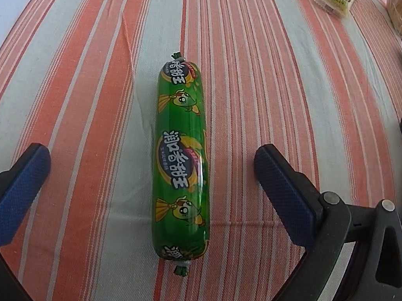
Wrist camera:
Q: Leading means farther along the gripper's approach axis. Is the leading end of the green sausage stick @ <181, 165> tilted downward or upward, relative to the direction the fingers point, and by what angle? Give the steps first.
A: Ends: upper <179, 52>; lower <179, 276>
Axis, lower to upper (right, down, forward): [-0.05, -0.96, 0.28]
Fingers: [-0.20, -0.54, 0.82]
Result: 41° up
